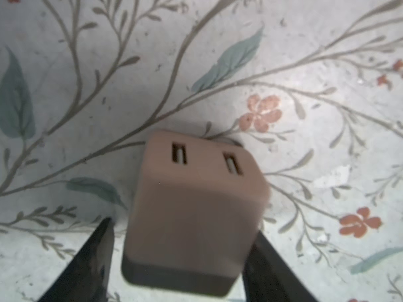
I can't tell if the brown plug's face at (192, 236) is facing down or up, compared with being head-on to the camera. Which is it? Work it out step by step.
Normal (right, down, forward): x=0.12, y=0.50, z=-0.86
Result: down

